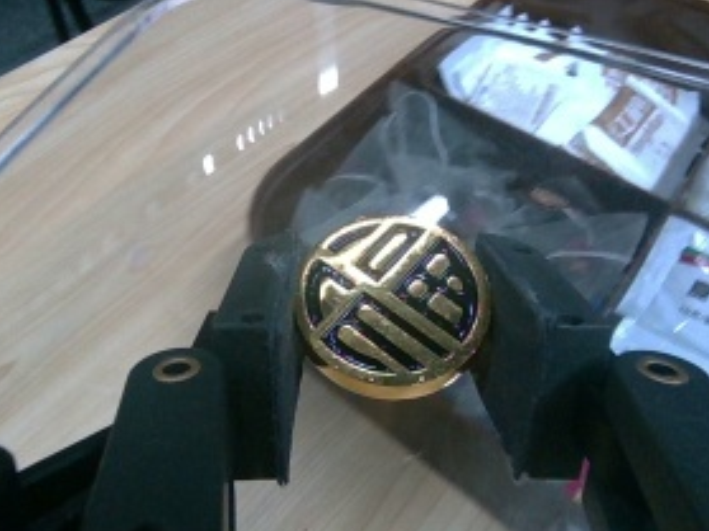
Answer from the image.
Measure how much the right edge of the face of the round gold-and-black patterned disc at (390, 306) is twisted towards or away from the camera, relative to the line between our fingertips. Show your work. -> Normal (right, down, forward): [-0.02, -0.34, -0.94]
Line between the fingertips: [1.00, 0.00, 0.03]
Result: Towards by 3°
